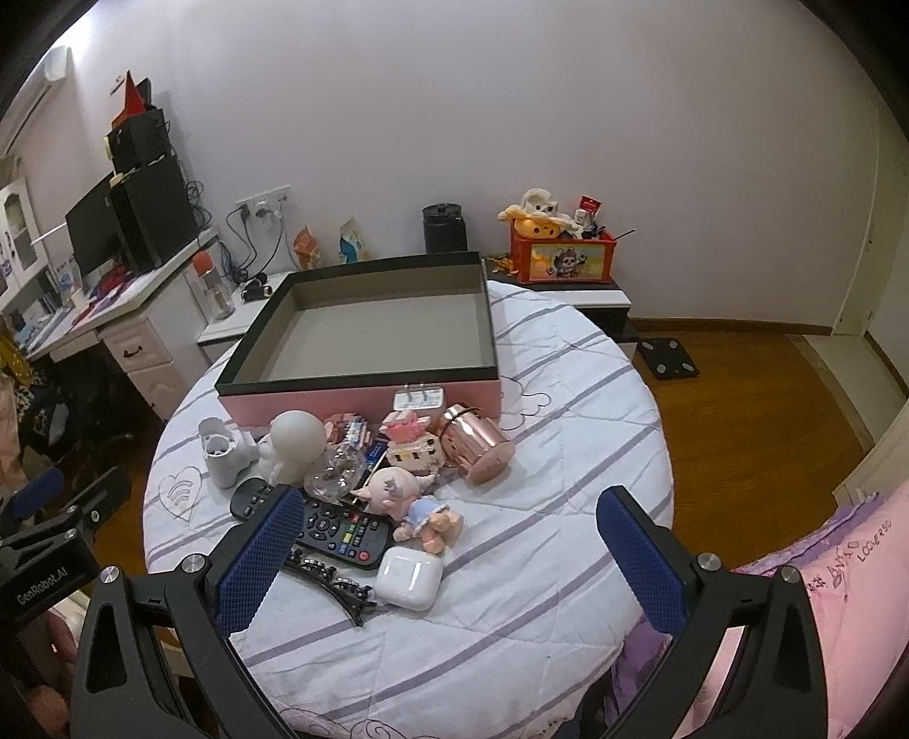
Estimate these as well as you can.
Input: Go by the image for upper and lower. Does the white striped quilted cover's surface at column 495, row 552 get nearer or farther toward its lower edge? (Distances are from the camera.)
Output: nearer
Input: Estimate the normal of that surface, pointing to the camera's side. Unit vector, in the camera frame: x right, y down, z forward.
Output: [-0.07, -0.74, -0.67]
